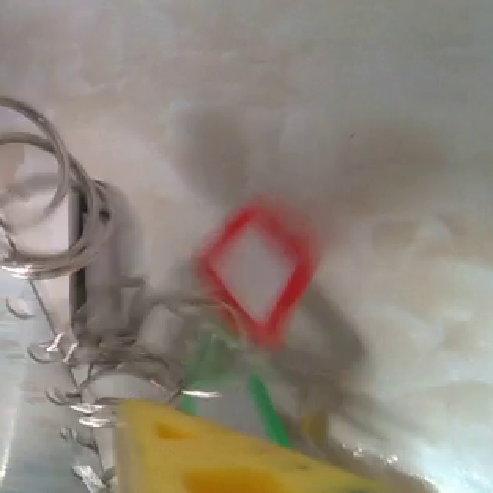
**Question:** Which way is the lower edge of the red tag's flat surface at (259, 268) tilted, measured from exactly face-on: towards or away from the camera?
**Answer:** away

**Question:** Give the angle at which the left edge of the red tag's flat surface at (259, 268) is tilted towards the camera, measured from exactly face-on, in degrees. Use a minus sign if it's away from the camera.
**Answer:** -33

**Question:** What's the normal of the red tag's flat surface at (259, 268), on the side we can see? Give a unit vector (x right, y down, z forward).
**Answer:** [-0.56, 0.10, -0.82]

